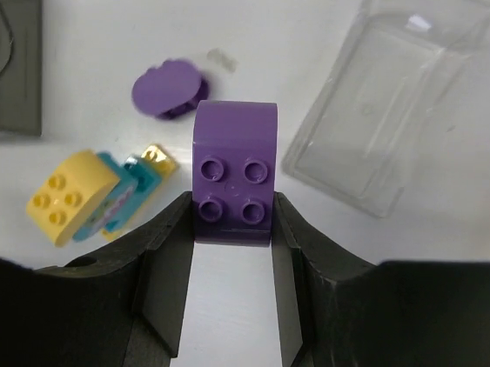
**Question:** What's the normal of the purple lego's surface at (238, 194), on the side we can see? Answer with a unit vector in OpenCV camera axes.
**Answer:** x=0.03, y=0.30, z=-0.95

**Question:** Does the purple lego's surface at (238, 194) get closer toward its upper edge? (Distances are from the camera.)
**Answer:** yes

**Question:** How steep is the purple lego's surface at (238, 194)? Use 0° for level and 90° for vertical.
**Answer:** 20 degrees

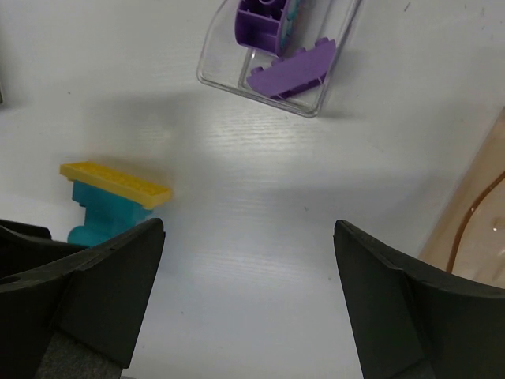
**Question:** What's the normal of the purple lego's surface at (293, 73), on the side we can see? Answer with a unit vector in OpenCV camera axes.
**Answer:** x=-0.26, y=0.18, z=-0.95

